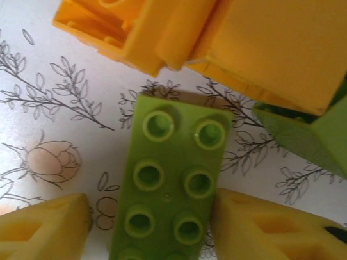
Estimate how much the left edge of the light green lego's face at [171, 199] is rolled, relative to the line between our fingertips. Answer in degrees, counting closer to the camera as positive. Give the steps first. Normal (right, down, forward): [0.16, 0.21, -0.96]
Line between the fingertips: [0.99, -0.02, 0.12]
Result: 3
